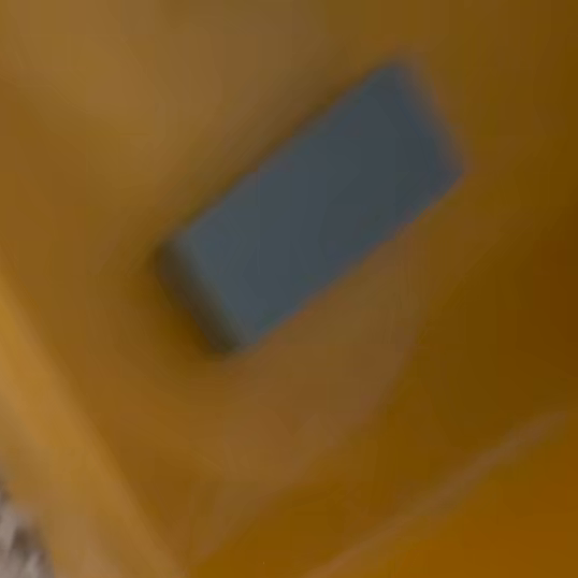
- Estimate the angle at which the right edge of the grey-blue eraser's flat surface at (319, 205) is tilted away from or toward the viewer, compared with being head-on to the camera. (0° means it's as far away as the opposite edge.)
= 38° away from the viewer
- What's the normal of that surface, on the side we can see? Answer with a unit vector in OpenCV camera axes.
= x=0.59, y=-0.15, z=-0.79
